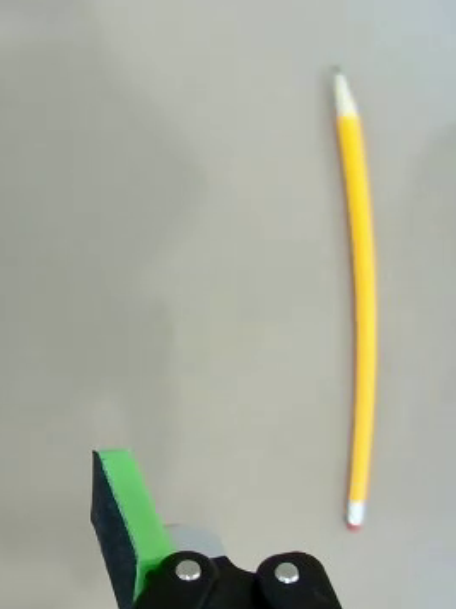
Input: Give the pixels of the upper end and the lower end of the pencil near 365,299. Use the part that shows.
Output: 338,70 and 353,529
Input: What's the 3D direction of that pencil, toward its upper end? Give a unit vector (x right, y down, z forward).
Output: x=-0.13, y=-0.90, z=-0.42
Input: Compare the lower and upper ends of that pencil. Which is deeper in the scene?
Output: lower
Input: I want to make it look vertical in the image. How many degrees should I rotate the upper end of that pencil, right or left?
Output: turn it 2 deg right
